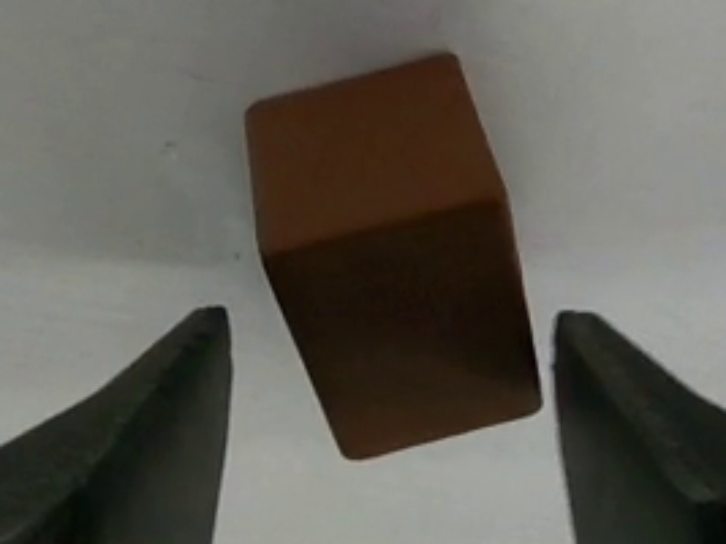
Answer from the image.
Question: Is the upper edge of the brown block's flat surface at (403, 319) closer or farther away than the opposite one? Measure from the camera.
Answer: closer

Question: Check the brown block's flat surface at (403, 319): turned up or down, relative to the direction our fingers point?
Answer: up

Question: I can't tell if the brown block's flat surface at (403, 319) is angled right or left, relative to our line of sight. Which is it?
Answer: right

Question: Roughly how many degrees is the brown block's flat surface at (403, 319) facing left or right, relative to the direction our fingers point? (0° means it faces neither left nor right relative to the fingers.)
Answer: 11 deg right

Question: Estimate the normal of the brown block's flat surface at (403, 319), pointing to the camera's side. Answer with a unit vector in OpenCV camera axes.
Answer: (0.15, 0.69, -0.71)

